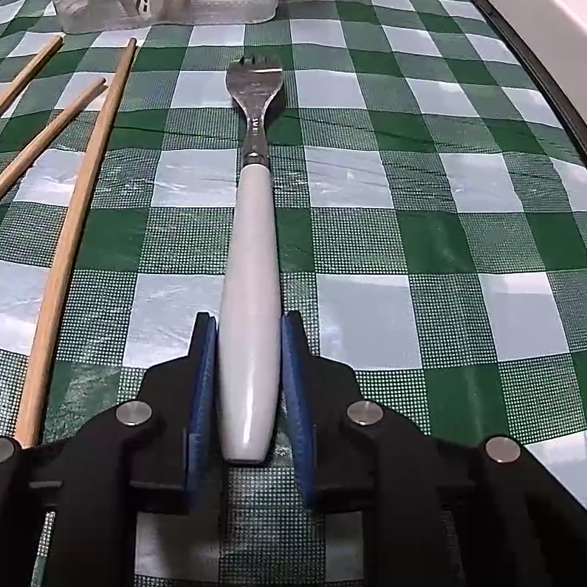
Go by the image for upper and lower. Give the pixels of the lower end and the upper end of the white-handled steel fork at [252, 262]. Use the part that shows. [246, 465] and [256, 58]
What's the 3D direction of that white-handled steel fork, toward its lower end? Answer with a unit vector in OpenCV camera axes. x=0.04, y=0.84, z=-0.54
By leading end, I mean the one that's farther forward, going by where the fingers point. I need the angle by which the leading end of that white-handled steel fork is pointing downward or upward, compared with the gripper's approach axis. 33° upward
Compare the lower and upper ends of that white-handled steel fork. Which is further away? the upper end
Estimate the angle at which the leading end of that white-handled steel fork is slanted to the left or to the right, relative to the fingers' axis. 2° to the right
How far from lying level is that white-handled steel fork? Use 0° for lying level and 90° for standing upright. 3°
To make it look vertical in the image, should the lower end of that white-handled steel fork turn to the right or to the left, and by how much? turn it 1° to the right
